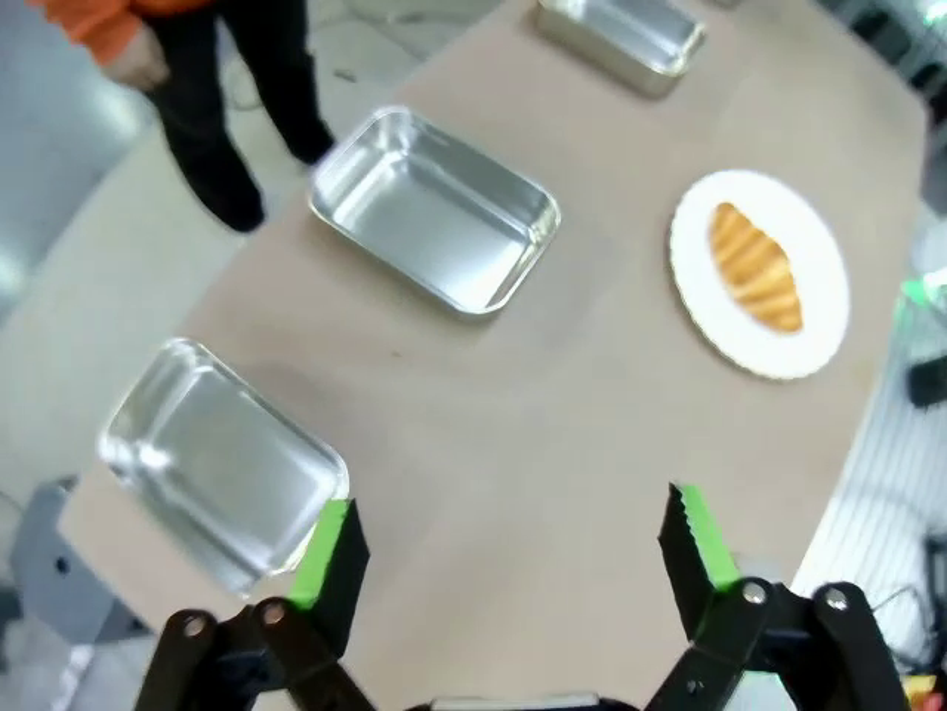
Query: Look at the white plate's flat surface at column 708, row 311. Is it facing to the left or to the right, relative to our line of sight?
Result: to the right
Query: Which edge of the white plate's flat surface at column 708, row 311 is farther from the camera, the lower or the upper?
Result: the upper edge
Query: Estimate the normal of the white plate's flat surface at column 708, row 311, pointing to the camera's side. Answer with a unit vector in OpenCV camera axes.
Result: [0.10, -0.23, -0.97]
